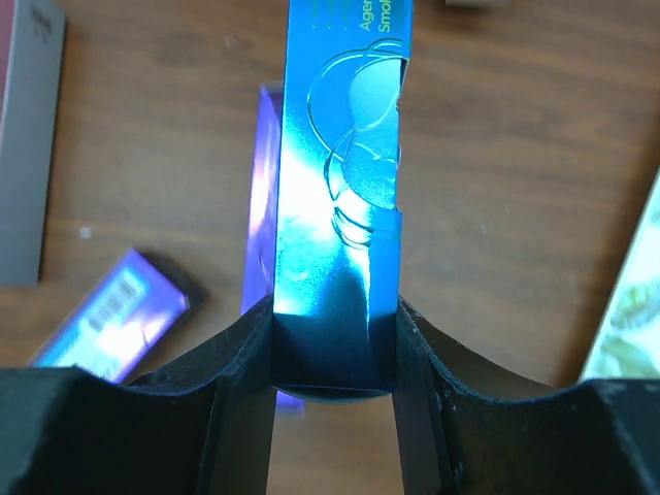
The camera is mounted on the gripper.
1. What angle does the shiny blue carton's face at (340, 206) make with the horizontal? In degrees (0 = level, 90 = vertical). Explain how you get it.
Normal (right, down, forward): (-0.01, -0.07, -1.00)
Up: (-0.03, -0.08, -1.00)
Result: 1°
